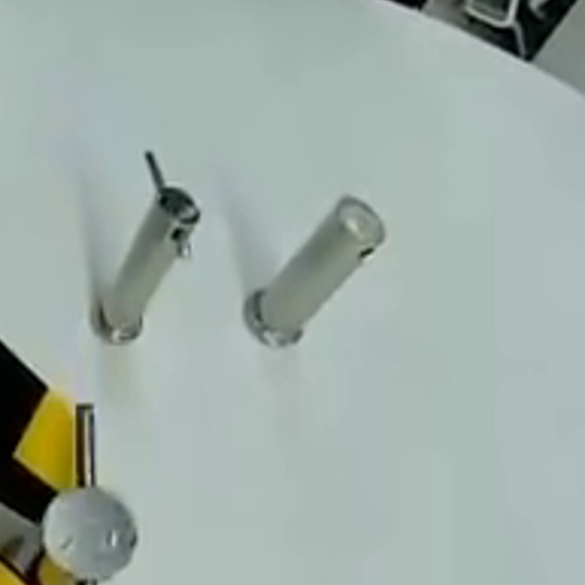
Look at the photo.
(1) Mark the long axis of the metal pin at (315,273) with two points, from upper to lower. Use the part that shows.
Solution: (371,210) and (257,336)
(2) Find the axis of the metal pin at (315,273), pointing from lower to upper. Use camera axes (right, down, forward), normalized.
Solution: [0.51, -0.55, -0.66]
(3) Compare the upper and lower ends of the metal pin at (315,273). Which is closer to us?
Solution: The upper end.
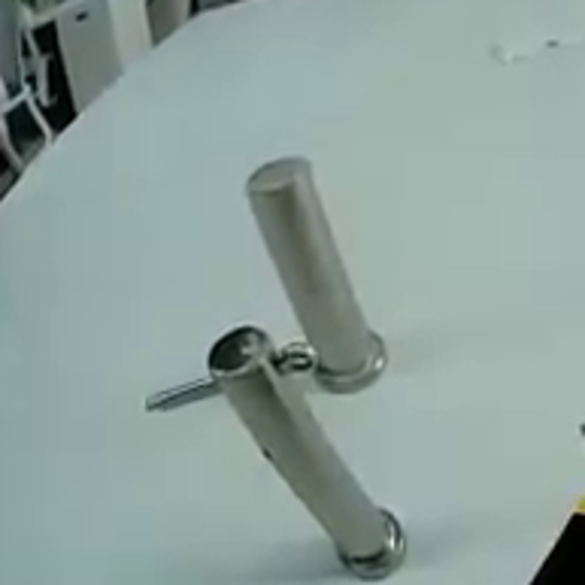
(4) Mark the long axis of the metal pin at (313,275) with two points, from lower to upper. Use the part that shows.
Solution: (365,385) and (271,162)
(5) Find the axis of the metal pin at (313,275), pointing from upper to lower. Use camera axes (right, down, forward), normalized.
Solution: [0.38, 0.79, 0.49]
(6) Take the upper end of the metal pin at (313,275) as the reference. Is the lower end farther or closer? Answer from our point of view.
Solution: Farther.
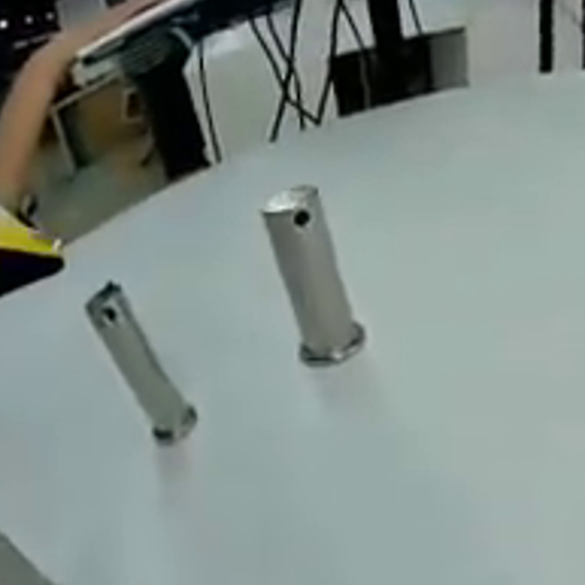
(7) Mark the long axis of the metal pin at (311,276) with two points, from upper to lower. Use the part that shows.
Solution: (288,191) and (338,362)
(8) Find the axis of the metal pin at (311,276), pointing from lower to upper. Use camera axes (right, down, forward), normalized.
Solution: [-0.31, -0.84, -0.44]
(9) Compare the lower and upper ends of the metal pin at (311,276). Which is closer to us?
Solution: The upper end.
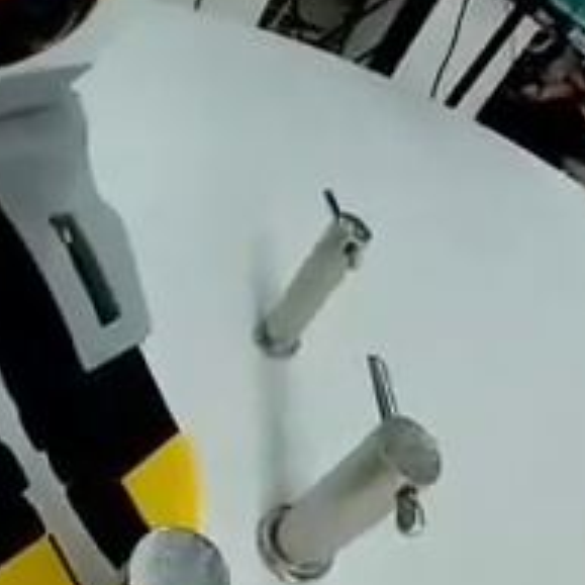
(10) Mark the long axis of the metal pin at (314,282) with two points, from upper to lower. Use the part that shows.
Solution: (361,214) and (267,351)
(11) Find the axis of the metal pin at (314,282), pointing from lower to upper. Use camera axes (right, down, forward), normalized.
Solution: [0.44, -0.67, -0.60]
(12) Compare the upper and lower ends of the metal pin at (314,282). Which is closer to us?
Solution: The upper end.
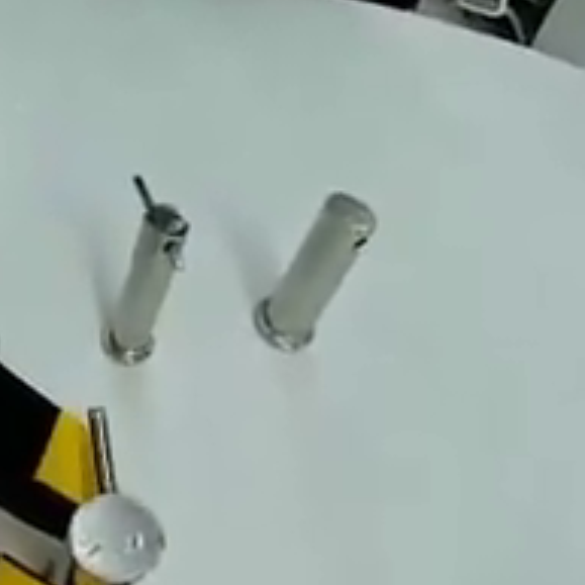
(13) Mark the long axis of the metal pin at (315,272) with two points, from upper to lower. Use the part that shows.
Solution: (358,202) and (270,341)
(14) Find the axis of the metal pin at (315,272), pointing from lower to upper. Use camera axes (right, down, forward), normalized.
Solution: [0.40, -0.63, -0.67]
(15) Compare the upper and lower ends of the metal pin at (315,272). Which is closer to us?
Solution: The upper end.
